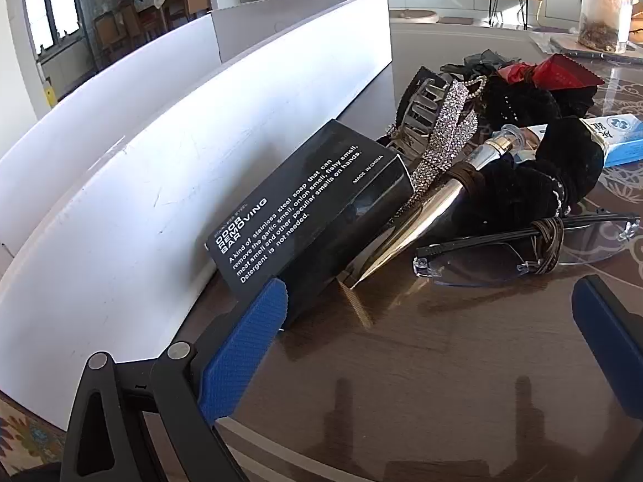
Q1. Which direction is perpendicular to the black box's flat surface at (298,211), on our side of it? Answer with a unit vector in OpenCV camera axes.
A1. (-0.44, -0.45, -0.78)

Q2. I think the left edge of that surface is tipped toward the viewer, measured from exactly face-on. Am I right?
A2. no

